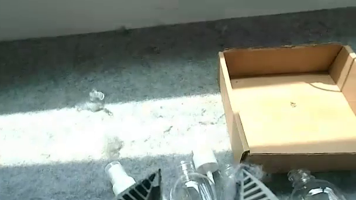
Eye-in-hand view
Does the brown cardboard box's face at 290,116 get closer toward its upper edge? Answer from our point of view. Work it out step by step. Normal (right, down, forward): [-0.02, -0.71, -0.71]
Result: No
